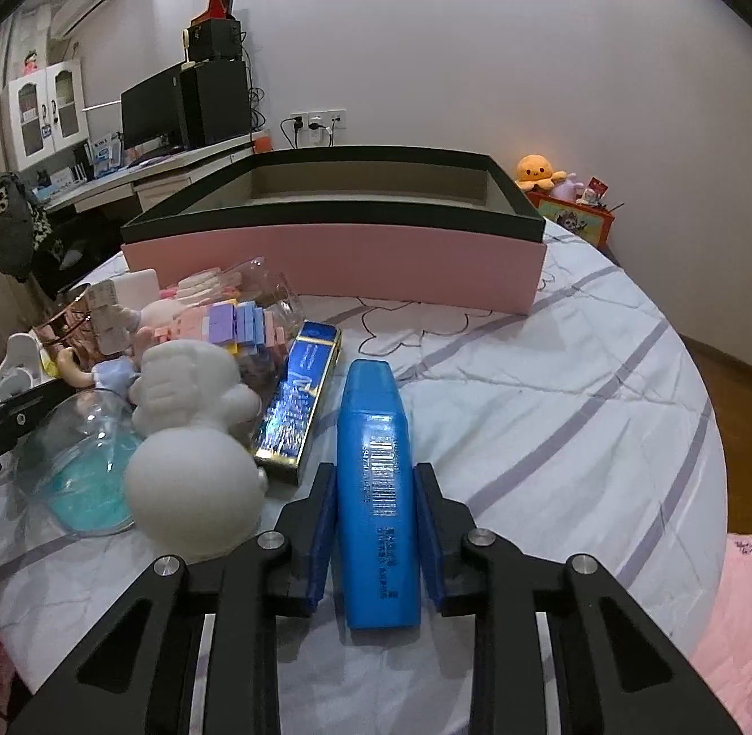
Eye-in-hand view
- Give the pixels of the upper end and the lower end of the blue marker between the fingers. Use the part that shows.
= 368,358 and 384,633
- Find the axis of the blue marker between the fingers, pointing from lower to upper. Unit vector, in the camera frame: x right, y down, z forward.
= x=-0.05, y=-0.78, z=0.63
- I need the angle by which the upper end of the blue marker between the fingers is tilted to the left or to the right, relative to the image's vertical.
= Left by 3°
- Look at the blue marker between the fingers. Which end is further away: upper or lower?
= Upper
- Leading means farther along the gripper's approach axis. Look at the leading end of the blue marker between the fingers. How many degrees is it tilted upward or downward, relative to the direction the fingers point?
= Up by 39°
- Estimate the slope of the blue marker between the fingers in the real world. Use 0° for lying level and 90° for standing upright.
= 7°
